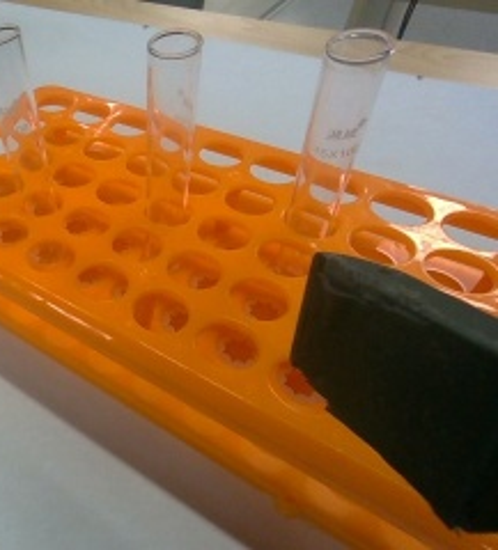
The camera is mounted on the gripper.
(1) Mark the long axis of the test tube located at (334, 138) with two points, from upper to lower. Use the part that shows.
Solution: (368, 28) and (304, 235)
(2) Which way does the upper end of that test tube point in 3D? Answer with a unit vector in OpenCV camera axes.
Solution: [0.10, -0.58, -0.80]
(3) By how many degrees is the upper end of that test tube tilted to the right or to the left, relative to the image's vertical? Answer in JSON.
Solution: {"direction": "right", "degrees": 17}
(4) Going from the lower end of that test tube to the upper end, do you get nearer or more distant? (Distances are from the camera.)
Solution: nearer
